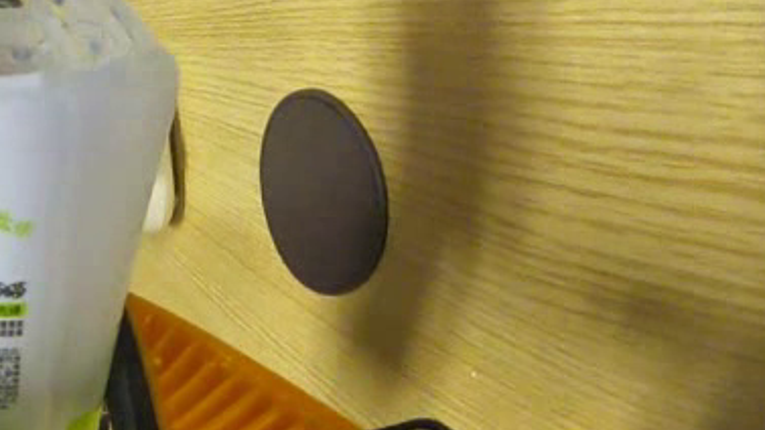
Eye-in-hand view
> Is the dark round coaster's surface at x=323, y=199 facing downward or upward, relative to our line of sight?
downward
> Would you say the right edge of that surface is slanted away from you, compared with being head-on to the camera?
no
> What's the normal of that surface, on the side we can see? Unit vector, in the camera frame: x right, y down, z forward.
x=-0.75, y=0.18, z=-0.63
